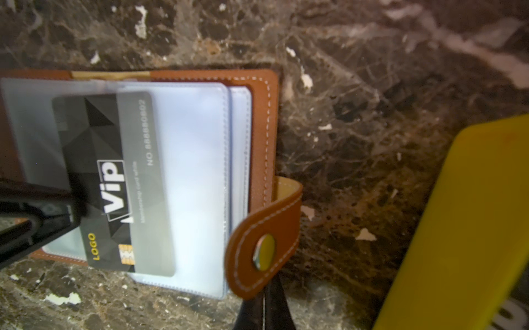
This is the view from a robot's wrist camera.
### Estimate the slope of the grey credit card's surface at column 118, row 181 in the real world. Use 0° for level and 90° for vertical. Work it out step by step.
Normal (right, down, forward): (-0.14, 0.18, -0.97)
Up: (-0.16, 0.17, -0.97)
Result: 1°

